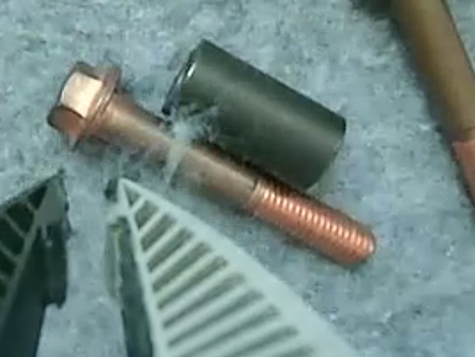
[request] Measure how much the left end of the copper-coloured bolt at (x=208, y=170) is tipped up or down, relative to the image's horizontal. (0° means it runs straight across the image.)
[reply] 28° up.
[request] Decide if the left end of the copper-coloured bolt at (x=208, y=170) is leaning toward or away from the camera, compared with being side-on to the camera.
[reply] Toward the camera.
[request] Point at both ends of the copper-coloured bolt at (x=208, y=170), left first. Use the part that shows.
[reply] (x=59, y=92) and (x=371, y=254)
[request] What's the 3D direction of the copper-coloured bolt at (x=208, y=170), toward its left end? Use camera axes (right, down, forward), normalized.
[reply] x=-0.85, y=-0.44, z=-0.28
